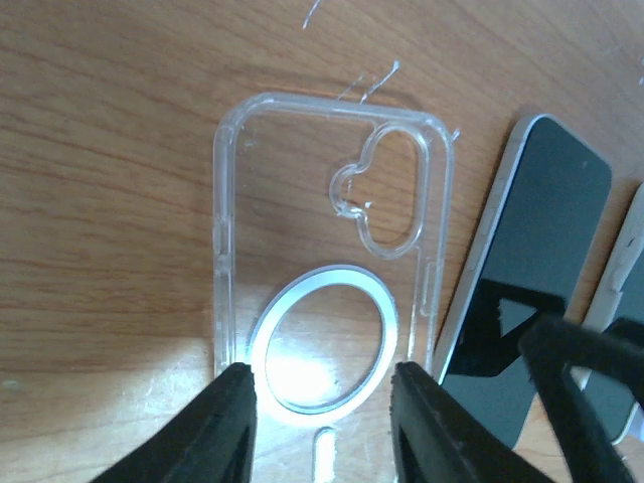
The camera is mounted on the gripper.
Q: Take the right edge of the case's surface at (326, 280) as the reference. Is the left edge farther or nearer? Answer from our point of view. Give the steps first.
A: Normal (right, down, forward): [0.50, 0.17, -0.85]
Result: nearer
